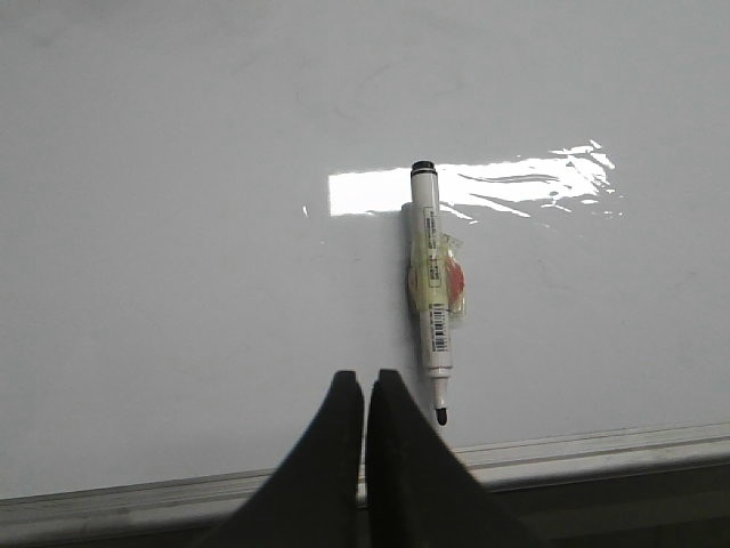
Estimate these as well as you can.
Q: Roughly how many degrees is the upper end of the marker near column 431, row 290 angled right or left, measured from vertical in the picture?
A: 5° left.
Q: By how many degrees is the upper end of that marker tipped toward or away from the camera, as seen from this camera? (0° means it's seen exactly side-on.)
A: 11° away.
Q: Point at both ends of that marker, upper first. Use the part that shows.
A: column 420, row 161 and column 442, row 425
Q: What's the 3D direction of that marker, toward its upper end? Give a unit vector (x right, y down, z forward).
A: [-0.05, -0.97, 0.22]
